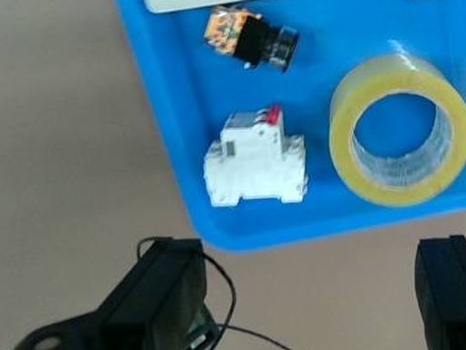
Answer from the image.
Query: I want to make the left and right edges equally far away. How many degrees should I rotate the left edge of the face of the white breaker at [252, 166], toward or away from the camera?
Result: Turn it toward the camera by 4°.
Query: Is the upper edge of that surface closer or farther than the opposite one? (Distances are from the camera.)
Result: Closer.
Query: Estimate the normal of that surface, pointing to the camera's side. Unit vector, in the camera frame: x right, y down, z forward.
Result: [-0.10, 0.44, -0.89]
